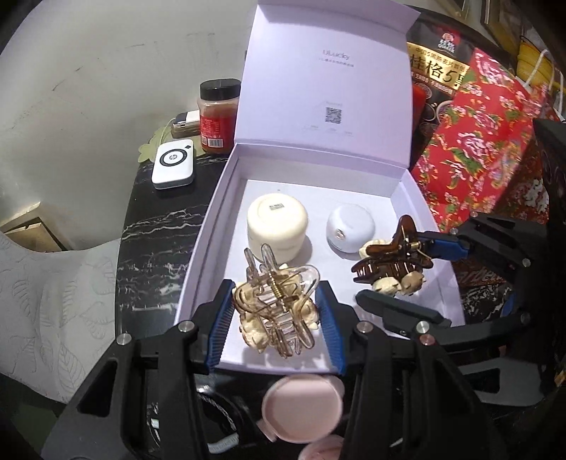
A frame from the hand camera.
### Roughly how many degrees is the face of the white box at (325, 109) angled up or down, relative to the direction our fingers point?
0°.

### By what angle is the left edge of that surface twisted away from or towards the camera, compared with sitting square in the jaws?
1° away.

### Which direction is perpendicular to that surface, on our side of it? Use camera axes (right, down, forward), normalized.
x=0.02, y=0.28, z=-0.96

